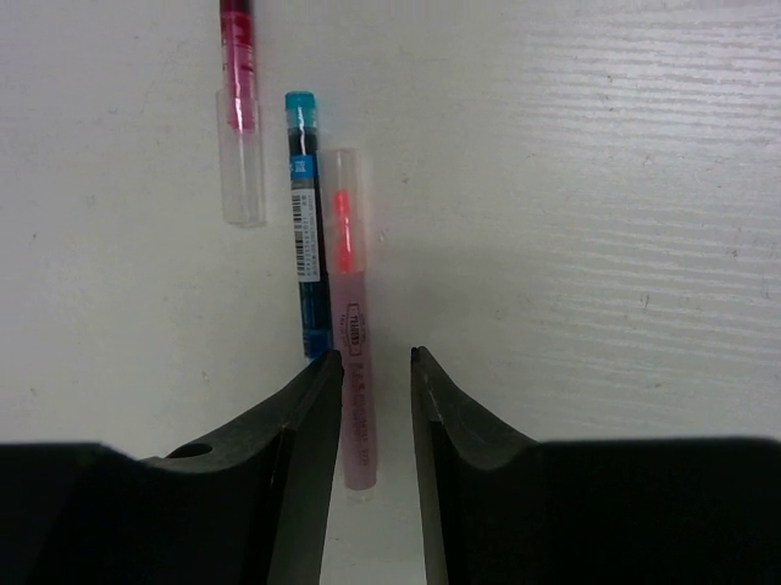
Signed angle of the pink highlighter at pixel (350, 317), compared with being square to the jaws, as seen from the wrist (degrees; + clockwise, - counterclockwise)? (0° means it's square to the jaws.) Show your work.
Ends: upper (337, 149); lower (365, 490)
Axis, lower to upper (right, down, forward): x=-0.07, y=-0.99, z=-0.13
Fingers: x=0.00, y=-0.76, z=0.65
Result: -4
